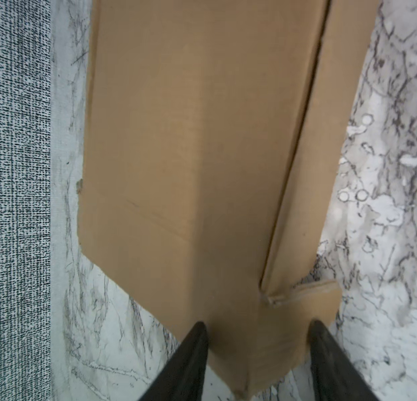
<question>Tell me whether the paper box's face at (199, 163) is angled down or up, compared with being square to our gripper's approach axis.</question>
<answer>up</answer>
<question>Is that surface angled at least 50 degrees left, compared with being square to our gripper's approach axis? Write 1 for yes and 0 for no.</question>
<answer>0</answer>
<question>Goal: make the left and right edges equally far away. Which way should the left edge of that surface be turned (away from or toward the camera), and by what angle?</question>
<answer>turn it toward the camera by 47 degrees</answer>
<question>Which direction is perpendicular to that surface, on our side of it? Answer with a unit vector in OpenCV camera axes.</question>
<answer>x=-0.71, y=0.03, z=-0.71</answer>
